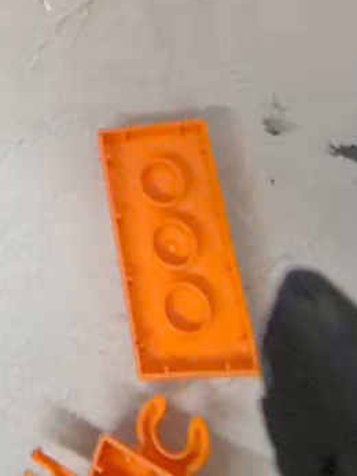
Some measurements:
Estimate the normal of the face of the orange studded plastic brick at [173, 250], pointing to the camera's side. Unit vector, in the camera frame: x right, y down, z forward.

[-0.02, -0.13, -0.99]

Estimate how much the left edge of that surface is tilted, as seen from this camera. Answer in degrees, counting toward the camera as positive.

-2

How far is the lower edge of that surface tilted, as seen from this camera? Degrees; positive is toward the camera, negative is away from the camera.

7

